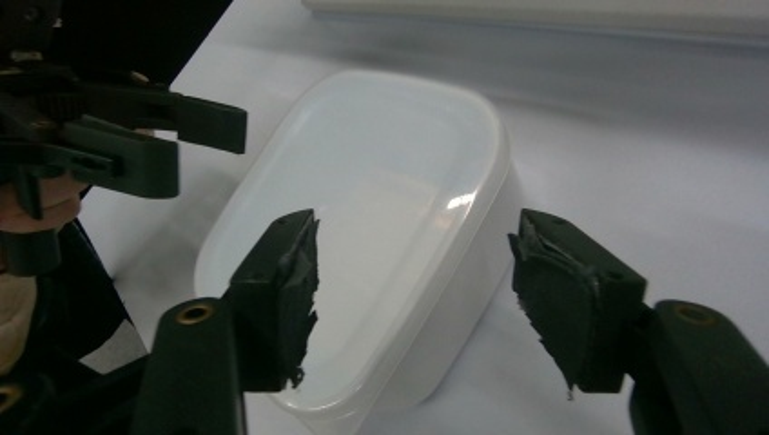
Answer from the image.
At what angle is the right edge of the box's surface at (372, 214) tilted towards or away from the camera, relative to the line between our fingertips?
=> Towards the camera by 30 degrees
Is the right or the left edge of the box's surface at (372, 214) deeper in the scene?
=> The left edge
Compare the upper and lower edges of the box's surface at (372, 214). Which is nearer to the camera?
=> The lower edge
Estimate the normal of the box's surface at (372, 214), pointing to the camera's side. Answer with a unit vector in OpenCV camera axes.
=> (-0.49, -0.39, -0.78)
